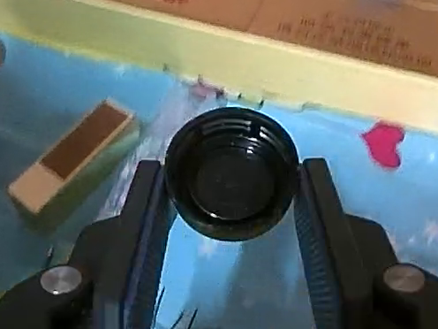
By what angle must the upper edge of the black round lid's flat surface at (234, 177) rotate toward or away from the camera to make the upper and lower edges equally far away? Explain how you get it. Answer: Normal (right, down, forward): (-0.06, 0.03, -1.00)
Result: Turn it 3 deg away from the camera.
